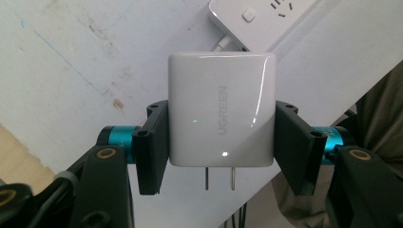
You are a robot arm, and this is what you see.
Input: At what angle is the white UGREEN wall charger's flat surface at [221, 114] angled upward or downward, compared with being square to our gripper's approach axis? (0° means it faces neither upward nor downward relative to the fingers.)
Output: 11 deg upward
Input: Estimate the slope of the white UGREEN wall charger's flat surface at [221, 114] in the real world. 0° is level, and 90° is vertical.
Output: 2 deg
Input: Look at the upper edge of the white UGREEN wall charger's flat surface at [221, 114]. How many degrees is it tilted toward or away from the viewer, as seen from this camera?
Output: 6 deg toward the viewer
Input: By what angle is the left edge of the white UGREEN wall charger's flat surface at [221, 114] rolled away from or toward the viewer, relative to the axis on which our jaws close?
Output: 1 deg away from the viewer
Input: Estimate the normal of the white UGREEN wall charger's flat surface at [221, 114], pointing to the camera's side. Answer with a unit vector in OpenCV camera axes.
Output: x=-0.02, y=0.11, z=-0.99
